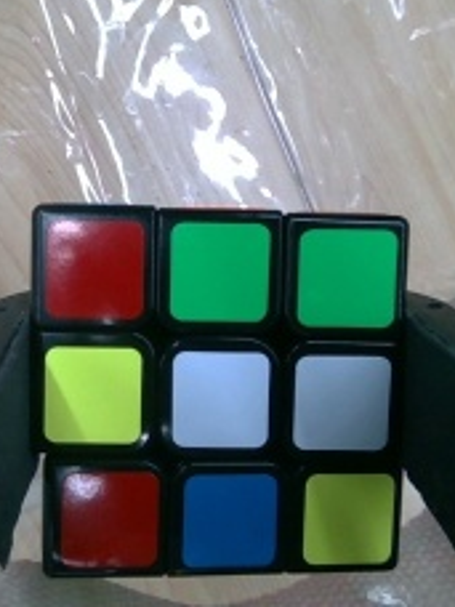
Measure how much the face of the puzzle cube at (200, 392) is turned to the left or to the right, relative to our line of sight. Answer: right by 5°
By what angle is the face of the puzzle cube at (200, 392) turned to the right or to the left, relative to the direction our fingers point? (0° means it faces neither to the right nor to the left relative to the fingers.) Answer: right by 1°
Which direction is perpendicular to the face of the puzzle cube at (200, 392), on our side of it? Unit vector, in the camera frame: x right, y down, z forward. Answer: x=0.13, y=0.05, z=-0.99
